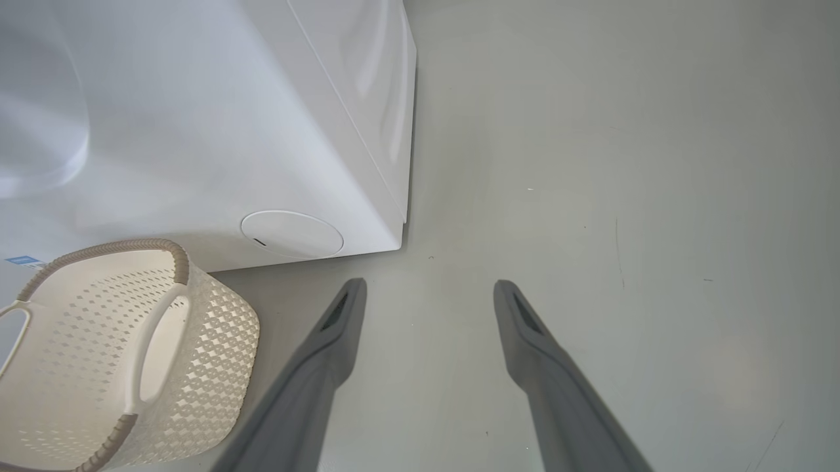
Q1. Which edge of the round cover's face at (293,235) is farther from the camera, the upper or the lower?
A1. Lower.

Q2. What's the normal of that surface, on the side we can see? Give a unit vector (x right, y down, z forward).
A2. x=-0.02, y=0.87, z=-0.50

